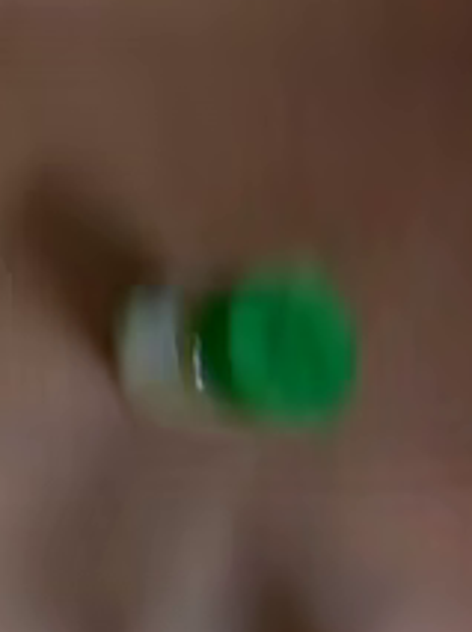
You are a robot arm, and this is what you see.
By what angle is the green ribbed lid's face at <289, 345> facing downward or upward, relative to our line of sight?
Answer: Downward by 3°.
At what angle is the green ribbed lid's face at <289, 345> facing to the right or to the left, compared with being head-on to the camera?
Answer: To the right by 44°.
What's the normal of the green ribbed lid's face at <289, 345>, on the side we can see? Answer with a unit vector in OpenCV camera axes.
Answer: [0.66, 0.02, -0.75]
